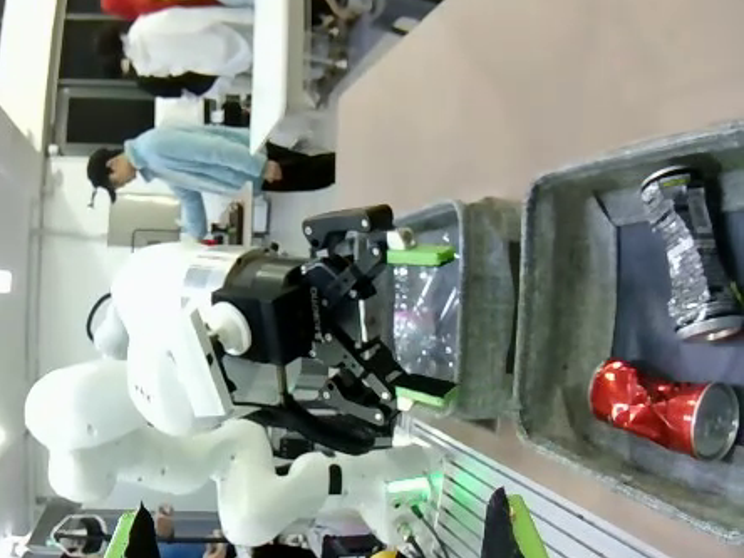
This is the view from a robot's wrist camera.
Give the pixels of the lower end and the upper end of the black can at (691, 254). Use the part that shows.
(709, 343) and (667, 166)

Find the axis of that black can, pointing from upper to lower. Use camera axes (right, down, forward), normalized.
x=0.20, y=0.97, z=-0.15

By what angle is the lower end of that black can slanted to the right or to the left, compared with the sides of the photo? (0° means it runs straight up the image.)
To the right by 13 degrees.

